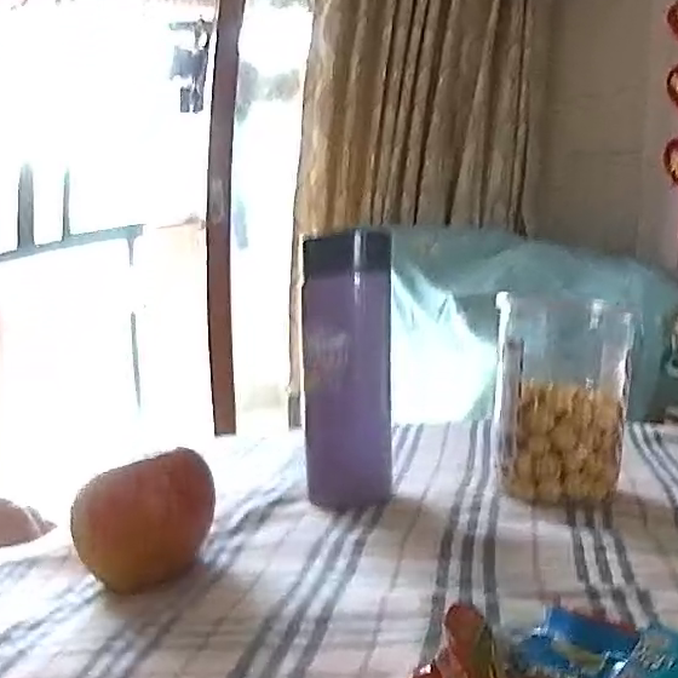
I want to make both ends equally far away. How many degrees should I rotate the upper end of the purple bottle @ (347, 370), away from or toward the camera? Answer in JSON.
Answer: {"turn": "away", "degrees": 4}
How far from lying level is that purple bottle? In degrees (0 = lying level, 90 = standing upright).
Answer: 85°.
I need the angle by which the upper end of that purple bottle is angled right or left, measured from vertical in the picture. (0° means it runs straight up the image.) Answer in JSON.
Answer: {"direction": "left", "degrees": 1}
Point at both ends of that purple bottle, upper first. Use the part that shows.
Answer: (346, 229) and (352, 512)
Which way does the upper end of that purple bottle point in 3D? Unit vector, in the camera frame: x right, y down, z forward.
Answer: x=-0.04, y=-1.00, z=-0.02
